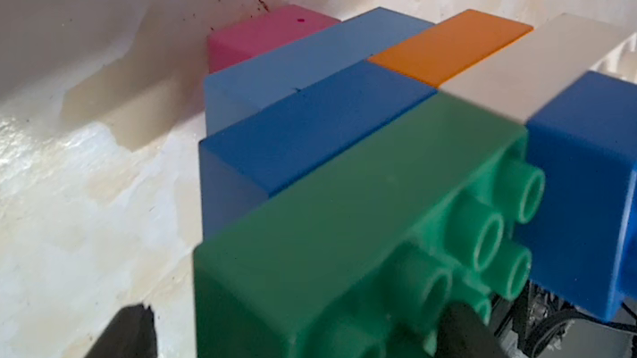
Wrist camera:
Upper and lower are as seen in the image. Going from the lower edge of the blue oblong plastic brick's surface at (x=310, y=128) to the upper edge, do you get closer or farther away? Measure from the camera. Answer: Farther away
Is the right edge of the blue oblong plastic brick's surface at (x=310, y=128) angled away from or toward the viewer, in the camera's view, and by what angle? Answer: 1° away
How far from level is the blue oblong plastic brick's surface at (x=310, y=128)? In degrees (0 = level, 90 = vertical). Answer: 88°
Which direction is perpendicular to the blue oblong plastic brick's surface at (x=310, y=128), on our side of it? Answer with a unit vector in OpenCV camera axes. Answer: (0.02, -0.80, -0.60)
